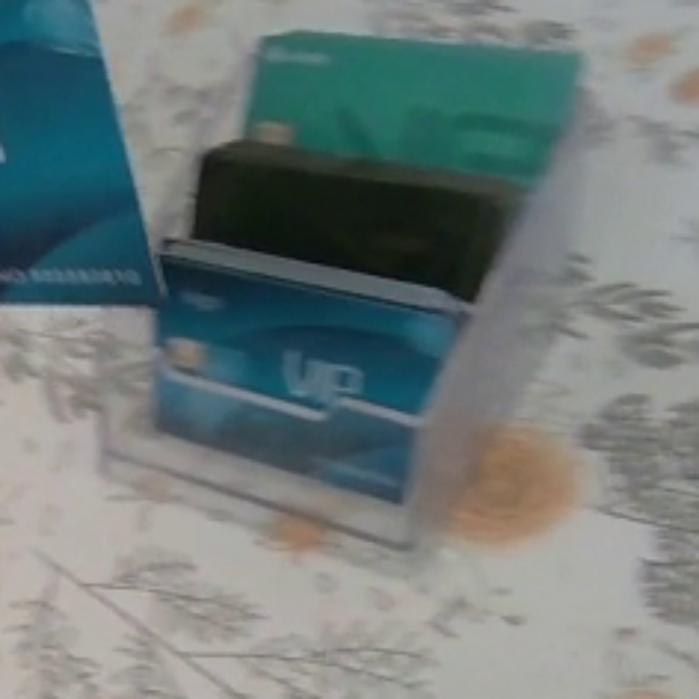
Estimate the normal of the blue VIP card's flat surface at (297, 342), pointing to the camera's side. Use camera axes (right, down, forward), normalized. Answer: x=-0.42, y=0.20, z=-0.89
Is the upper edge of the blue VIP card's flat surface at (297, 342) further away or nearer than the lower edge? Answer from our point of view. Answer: Nearer
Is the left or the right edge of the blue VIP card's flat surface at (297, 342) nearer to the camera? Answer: The right edge
